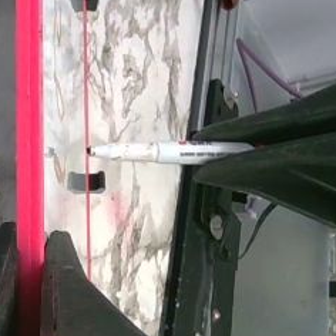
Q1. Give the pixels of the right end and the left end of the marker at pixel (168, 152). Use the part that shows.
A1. (252, 150) and (87, 153)

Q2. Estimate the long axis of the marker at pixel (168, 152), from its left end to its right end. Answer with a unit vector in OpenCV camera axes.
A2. (0.98, -0.02, 0.21)

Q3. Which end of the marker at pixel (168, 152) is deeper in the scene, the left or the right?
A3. the right end

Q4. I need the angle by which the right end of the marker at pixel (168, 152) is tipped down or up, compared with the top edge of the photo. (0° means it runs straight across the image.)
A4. 1° up

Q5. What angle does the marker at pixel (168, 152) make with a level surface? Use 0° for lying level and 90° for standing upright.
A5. 50°

